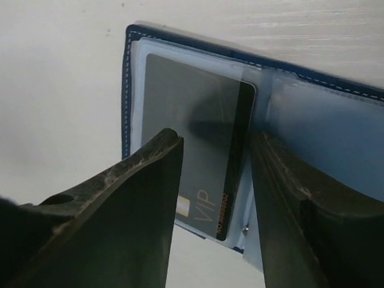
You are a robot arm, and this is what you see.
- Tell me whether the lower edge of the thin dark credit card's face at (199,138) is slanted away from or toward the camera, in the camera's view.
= Away.
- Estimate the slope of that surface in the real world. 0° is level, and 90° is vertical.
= 1 degree.
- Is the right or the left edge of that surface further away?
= Left.
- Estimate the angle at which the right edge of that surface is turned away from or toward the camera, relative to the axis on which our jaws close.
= Toward by 29 degrees.
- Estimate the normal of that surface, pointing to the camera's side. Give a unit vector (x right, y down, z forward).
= x=-0.55, y=0.39, z=-0.74
